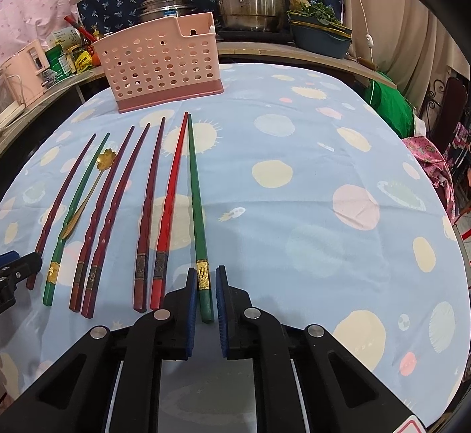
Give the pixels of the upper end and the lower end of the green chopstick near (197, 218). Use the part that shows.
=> (189, 113) and (208, 322)
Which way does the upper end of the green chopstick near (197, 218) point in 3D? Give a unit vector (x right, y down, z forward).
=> [-0.18, -0.80, 0.57]
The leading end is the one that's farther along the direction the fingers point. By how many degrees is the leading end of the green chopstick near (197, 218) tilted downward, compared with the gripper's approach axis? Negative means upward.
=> -41
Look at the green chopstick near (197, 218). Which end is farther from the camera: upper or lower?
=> upper
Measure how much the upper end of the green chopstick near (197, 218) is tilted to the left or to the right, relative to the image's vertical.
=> 5 deg left
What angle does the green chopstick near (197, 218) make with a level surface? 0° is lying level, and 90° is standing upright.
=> 0 deg
